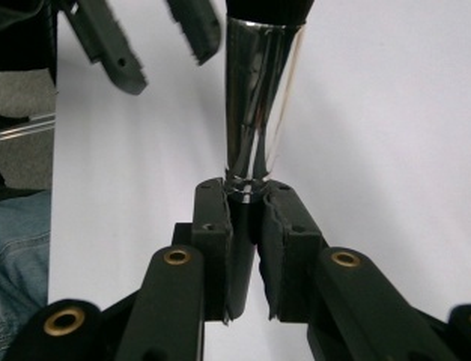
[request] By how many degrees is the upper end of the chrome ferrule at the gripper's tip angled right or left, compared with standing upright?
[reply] Right by 7°
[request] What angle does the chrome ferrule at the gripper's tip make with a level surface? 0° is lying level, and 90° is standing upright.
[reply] 72°
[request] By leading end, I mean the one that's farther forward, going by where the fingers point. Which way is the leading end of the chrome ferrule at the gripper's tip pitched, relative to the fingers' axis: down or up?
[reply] Down
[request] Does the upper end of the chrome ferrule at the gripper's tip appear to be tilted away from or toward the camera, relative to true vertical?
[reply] Away
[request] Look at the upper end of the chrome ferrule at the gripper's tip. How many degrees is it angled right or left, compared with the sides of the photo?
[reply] Right by 7°
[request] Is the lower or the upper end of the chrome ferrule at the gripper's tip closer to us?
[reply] Upper
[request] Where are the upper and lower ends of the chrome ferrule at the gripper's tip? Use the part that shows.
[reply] (266, 21) and (244, 202)
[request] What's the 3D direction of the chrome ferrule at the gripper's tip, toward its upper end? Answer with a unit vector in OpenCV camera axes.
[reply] [0.07, -0.76, -0.65]
